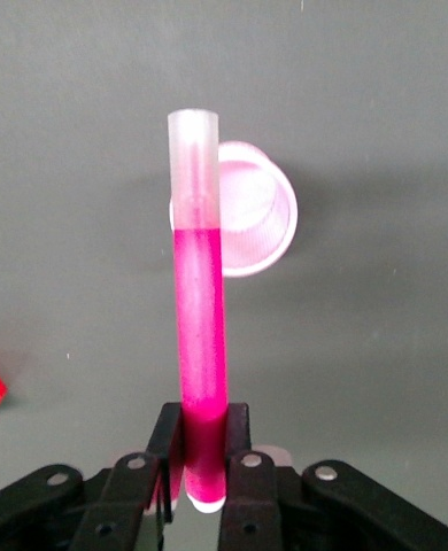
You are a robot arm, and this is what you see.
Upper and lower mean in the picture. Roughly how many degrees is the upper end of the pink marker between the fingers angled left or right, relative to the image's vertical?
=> 2 deg left
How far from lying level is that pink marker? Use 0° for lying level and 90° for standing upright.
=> 19 deg
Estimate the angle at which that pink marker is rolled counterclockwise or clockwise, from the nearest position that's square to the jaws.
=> 1 deg counterclockwise
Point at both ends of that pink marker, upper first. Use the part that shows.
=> x=193, y=109 and x=207, y=511
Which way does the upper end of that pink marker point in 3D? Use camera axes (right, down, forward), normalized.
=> (-0.03, -1.00, -0.03)
